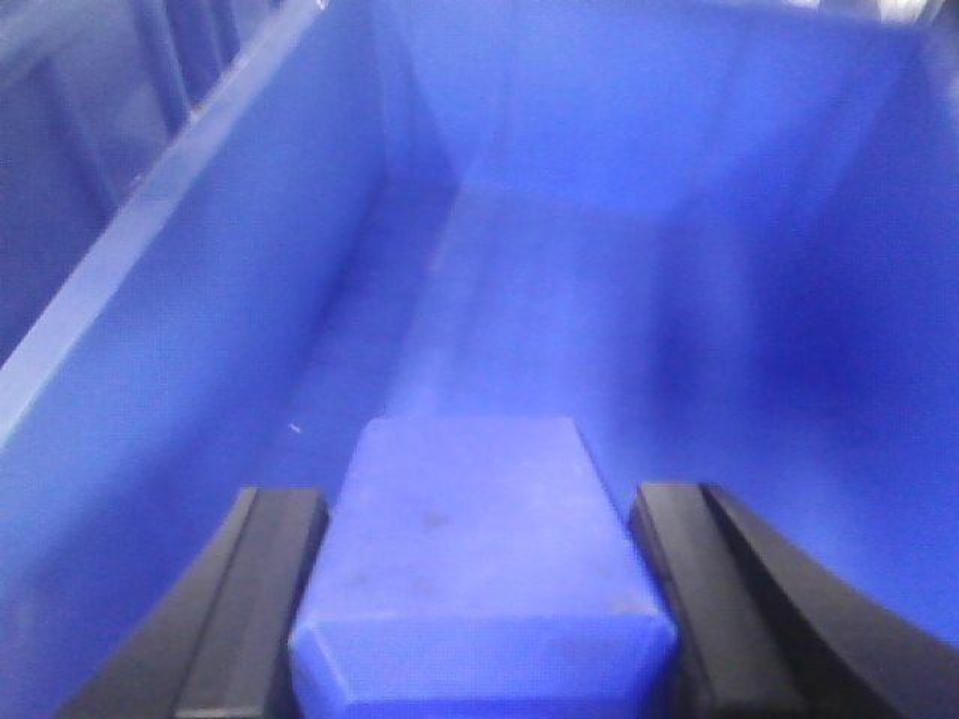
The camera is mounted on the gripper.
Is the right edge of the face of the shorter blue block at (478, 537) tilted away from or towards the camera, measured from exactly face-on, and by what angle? 2° away
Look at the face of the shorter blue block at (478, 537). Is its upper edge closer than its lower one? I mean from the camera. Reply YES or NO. NO
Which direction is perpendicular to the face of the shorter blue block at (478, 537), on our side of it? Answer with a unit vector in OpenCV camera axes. x=0.02, y=-0.91, z=-0.42
